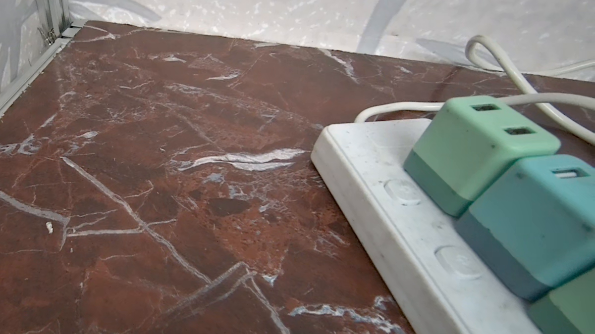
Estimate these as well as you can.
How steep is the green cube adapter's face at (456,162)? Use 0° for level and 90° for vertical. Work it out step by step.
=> Normal (right, down, forward): (-0.88, 0.09, -0.47)
Up: (0.30, -0.70, -0.65)
Result: 89 degrees
